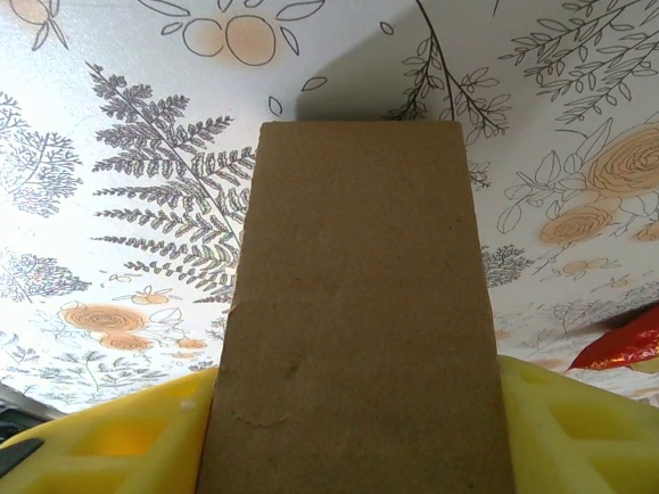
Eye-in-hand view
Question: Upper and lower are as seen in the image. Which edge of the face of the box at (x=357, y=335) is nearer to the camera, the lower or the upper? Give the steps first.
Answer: Normal (right, down, forward): x=-0.04, y=-0.42, z=-0.90
Result: lower

